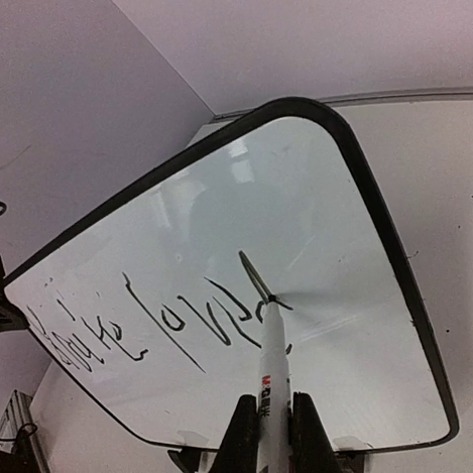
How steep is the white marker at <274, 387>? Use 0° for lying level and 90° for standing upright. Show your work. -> Ends: lower <275, 472>; upper <273, 302>
Axis, upper to lower (right, down, forward): x=-0.10, y=0.24, z=-0.97
Up: x=-0.60, y=-0.54, z=-0.59
Result: 30 deg
